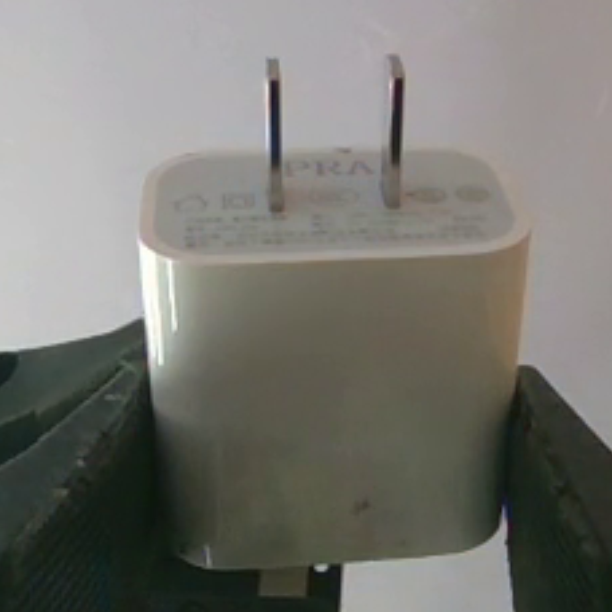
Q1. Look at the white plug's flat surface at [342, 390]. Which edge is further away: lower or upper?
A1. the lower edge

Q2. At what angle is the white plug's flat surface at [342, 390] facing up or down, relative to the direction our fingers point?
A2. 24° up

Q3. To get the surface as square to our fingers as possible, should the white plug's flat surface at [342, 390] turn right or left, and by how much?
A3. turn it 6° left

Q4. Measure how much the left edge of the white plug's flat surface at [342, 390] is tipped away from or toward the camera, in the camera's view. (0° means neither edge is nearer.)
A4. 4° toward the camera

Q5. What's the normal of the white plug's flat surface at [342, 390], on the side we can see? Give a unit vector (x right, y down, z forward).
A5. [0.03, 0.49, -0.87]

